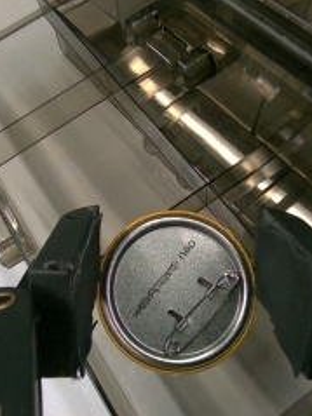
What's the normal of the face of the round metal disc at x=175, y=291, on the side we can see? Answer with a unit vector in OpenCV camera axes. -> [0.01, -0.31, -0.95]
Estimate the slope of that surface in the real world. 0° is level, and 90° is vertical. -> 9 deg
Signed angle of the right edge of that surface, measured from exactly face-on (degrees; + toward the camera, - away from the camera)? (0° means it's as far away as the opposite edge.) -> -3
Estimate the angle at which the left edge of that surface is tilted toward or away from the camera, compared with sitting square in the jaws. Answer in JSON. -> {"direction": "away", "degrees": 3}
